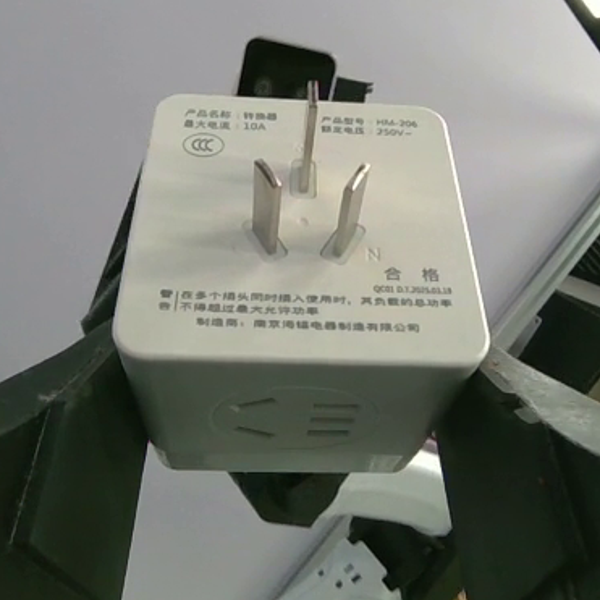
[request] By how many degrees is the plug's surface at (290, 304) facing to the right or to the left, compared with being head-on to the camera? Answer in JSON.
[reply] {"direction": "right", "degrees": 4}
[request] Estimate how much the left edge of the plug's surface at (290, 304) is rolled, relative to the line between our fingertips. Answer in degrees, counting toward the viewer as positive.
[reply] 4
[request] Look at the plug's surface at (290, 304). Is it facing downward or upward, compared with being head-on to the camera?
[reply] up
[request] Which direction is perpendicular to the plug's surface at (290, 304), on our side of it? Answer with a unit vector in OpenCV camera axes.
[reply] x=0.08, y=-0.48, z=-0.87
